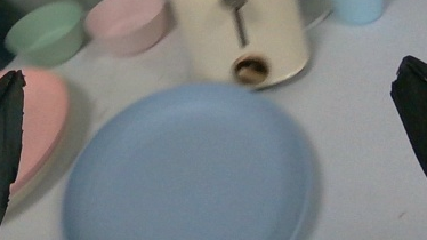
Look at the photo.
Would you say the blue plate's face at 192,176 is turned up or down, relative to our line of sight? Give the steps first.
Normal (right, down, forward): [-0.22, -0.65, -0.73]
Result: up
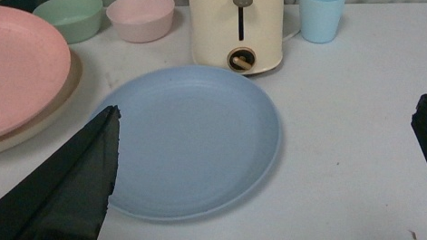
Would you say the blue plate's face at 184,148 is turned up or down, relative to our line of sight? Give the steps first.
Normal (right, down, forward): [-0.04, -0.70, -0.71]
Result: up
